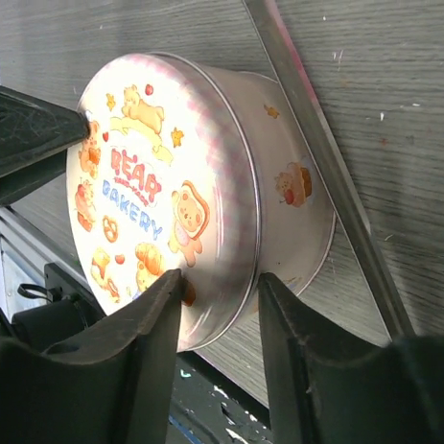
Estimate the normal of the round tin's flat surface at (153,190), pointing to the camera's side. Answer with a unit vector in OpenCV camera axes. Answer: x=-0.70, y=0.11, z=-0.70
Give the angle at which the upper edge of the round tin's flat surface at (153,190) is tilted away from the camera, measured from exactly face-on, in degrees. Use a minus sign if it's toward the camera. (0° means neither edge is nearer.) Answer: -6
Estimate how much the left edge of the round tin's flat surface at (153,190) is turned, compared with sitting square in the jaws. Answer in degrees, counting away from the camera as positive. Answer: 44
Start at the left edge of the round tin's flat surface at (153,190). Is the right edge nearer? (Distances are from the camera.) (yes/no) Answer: yes
